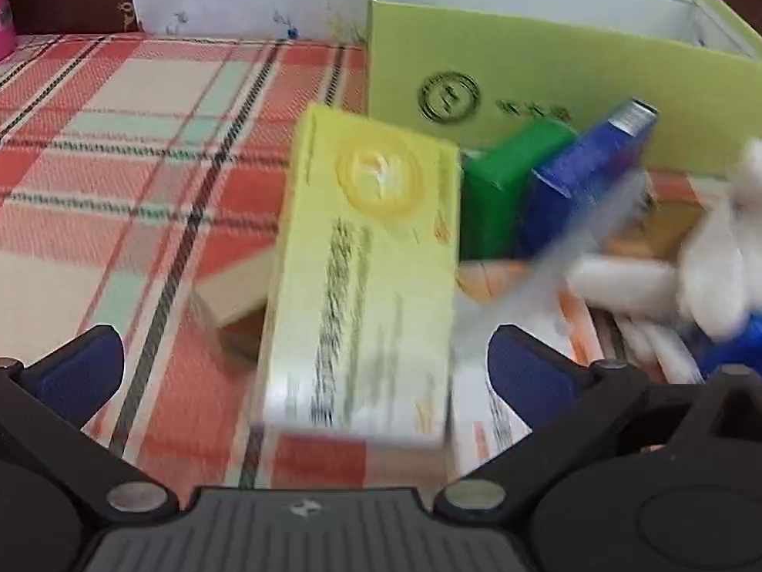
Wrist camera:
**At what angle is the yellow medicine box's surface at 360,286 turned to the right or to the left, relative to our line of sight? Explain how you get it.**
Normal (right, down, forward): [0.40, -0.20, -0.90]
Result: 22° to the right

